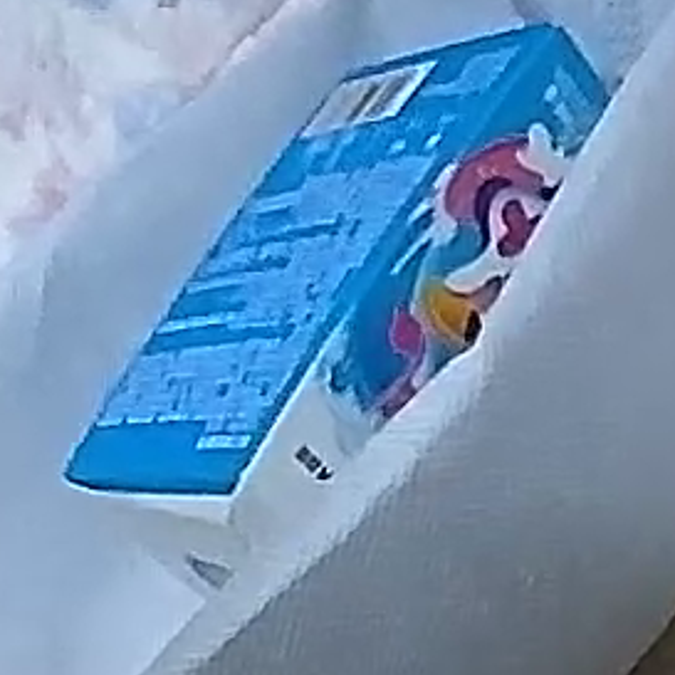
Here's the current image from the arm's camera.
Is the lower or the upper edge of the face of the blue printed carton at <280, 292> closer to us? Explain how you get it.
Normal (right, down, forward): [-0.61, -0.63, -0.48]
Result: The lower edge.
